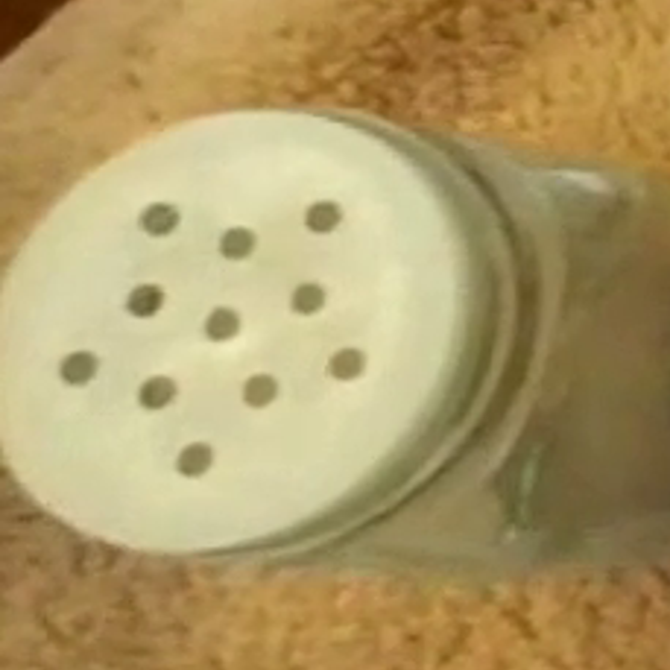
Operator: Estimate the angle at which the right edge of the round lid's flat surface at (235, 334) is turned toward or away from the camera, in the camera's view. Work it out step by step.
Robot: Normal (right, down, forward): [-0.46, -0.08, -0.89]
Result: 29 degrees toward.
